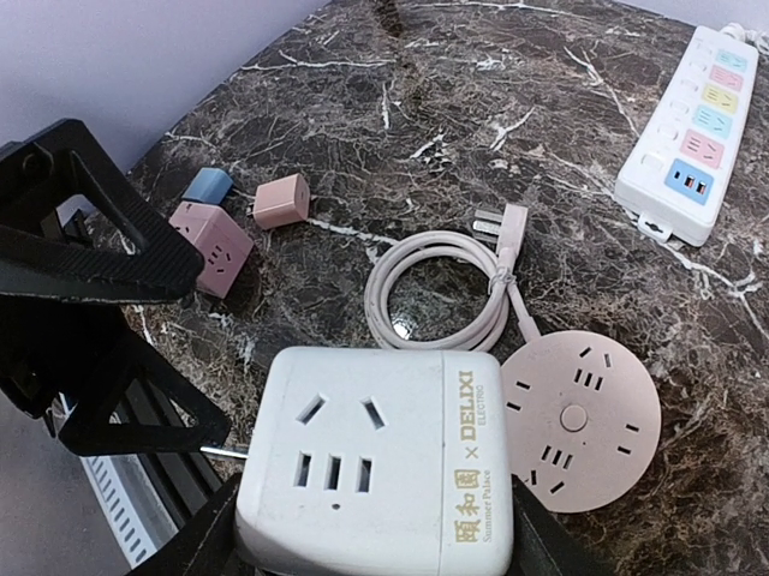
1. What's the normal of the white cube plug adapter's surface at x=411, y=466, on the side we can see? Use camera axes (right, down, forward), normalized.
x=-0.08, y=-0.70, z=-0.71
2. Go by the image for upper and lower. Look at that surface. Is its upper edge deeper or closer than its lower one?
deeper
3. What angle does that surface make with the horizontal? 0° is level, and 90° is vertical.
19 degrees
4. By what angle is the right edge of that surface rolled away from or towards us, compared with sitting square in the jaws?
5 degrees towards us
